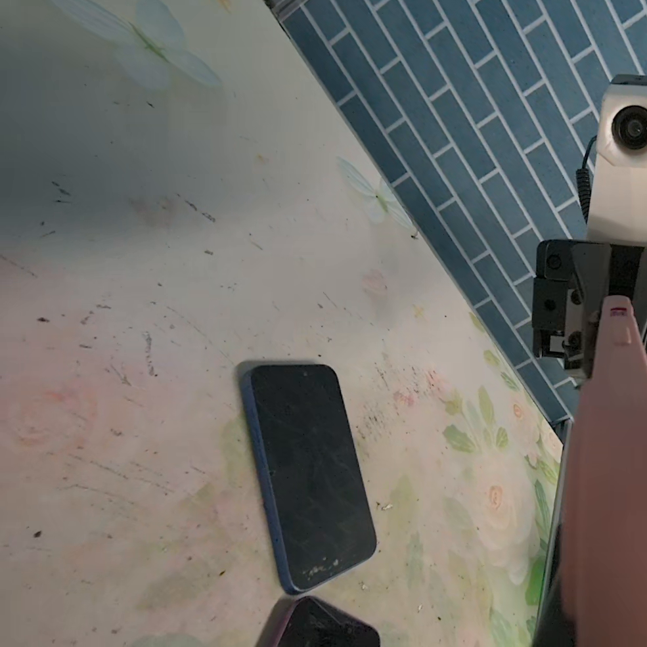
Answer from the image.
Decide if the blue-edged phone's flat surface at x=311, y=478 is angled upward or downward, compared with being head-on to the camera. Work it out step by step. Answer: Normal (right, down, forward): (0.62, -0.42, -0.66)
Result: Up
